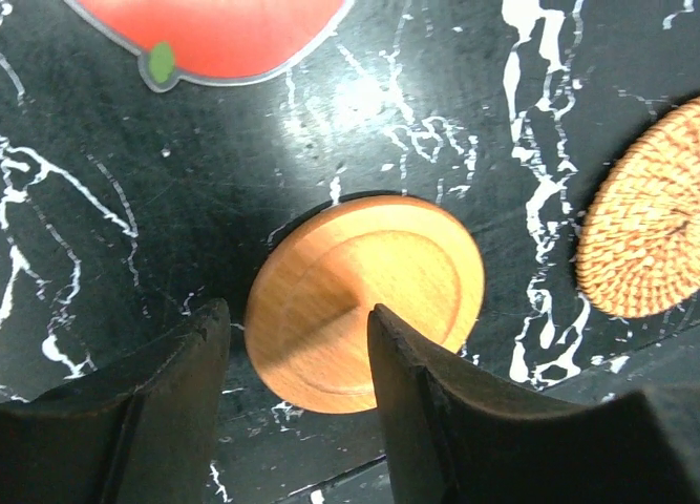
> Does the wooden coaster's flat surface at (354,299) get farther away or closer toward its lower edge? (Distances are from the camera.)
farther away
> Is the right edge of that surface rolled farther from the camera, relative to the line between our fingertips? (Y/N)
Y
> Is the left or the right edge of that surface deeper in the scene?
the right edge
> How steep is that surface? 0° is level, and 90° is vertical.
1 degree
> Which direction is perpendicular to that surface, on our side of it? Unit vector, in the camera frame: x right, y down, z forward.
[0.34, 0.42, -0.84]
